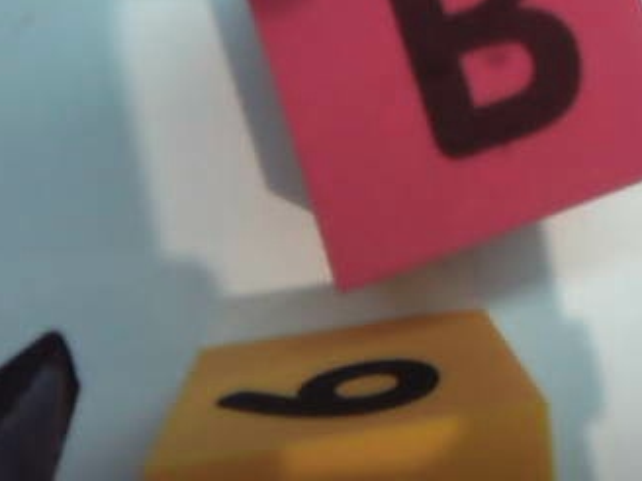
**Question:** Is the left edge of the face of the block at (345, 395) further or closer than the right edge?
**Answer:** further

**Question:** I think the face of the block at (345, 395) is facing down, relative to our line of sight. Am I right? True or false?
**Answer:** false

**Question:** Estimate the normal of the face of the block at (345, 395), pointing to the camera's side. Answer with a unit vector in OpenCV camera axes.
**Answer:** [-0.09, -0.98, -0.17]

